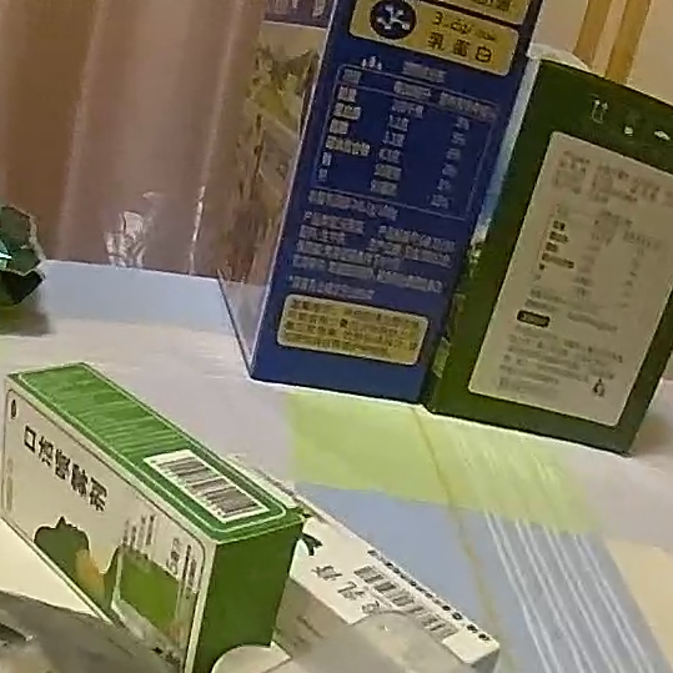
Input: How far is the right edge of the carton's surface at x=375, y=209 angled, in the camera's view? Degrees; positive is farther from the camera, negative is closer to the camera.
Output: 14
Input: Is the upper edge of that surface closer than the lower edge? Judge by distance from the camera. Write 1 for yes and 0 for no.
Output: 1
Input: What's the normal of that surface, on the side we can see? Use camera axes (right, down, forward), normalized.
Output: [0.20, 0.35, -0.92]
